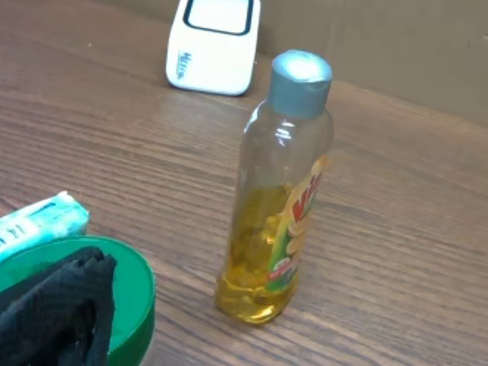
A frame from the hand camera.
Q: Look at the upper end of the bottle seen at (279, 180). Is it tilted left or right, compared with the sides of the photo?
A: right
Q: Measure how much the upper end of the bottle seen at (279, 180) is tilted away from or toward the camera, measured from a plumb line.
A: 6 degrees away
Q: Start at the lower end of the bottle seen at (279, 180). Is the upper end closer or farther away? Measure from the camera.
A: closer
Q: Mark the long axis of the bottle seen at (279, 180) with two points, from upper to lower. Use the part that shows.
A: (306, 52) and (249, 322)
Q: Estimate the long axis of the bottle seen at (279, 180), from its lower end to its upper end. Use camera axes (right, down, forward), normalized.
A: (0.14, -0.85, -0.52)
